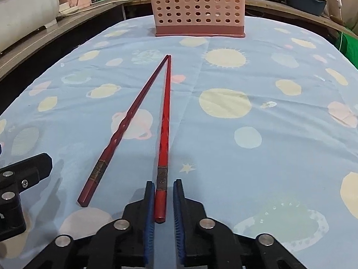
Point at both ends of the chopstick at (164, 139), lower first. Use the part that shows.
(159, 223) and (169, 55)
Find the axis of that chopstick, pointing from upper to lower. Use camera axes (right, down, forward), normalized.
(0.01, 0.72, -0.69)
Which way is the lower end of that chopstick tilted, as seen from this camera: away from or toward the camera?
toward the camera
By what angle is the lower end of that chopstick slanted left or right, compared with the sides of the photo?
3° left
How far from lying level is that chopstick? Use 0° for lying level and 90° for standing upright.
1°
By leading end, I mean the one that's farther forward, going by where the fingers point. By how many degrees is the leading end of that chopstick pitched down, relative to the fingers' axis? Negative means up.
-33
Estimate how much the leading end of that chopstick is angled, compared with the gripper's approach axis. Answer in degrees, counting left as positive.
-3
